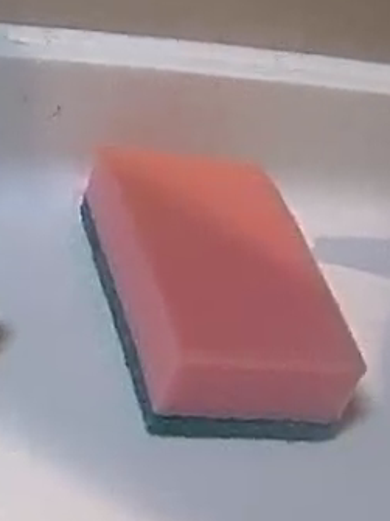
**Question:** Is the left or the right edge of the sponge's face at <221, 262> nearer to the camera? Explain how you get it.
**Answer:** Normal (right, down, forward): [0.33, -0.76, -0.56]
Result: the left edge

